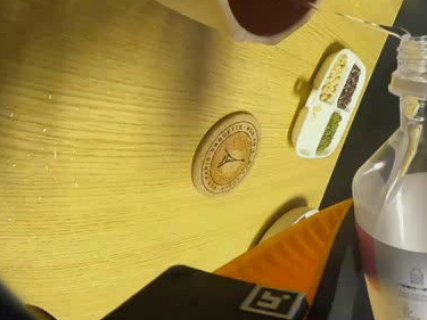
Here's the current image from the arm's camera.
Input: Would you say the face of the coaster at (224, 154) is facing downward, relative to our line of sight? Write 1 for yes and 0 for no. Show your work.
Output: Normal (right, down, forward): [0.70, 0.38, -0.61]
Result: 1
